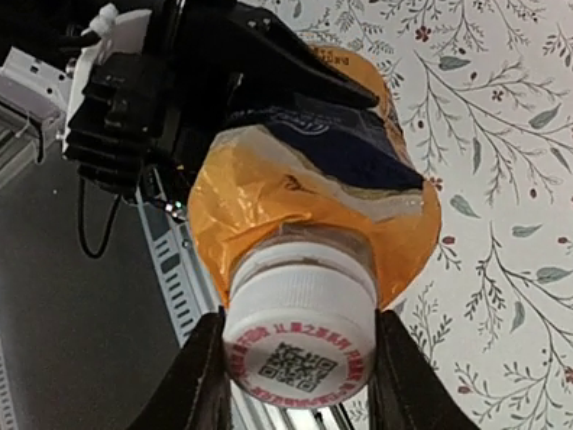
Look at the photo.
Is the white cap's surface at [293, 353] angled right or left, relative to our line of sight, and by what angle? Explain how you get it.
Normal (right, down, forward): [-0.03, 0.49, -0.87]
Result: left by 1 degree
